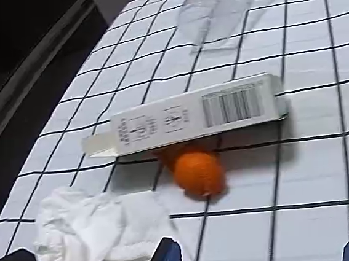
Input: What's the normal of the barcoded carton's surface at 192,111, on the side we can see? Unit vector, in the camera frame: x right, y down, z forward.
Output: (-0.40, -0.03, -0.92)
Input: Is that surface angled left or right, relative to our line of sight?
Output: left
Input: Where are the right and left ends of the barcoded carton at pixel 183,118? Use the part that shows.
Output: 285,93 and 82,146
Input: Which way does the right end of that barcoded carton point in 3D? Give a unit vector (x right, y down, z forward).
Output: (0.89, -0.22, -0.39)
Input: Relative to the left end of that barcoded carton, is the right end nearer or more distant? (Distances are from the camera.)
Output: nearer
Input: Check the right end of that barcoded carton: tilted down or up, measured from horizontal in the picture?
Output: up
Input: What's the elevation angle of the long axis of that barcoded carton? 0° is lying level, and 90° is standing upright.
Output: 1°
